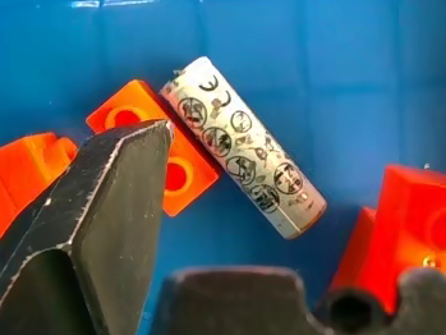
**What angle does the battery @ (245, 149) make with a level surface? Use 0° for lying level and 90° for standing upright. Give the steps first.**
Ends: upper (179, 71); lower (310, 226)
Axis, lower to upper (right, down, forward): (-0.65, -0.76, -0.08)
Up: (-0.06, 0.09, -0.99)
Result: 3 degrees

